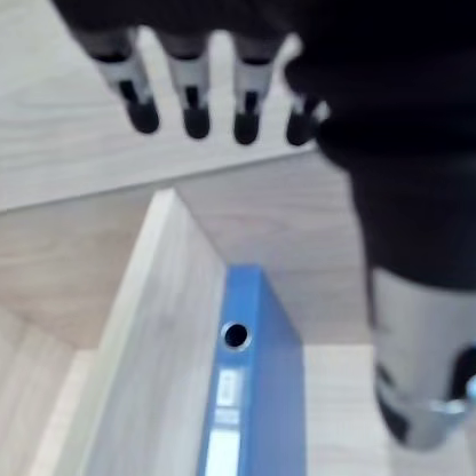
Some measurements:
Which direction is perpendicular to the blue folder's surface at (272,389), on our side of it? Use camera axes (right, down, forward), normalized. (0.93, -0.13, -0.34)
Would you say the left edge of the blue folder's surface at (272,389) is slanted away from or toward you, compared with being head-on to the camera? Toward me.
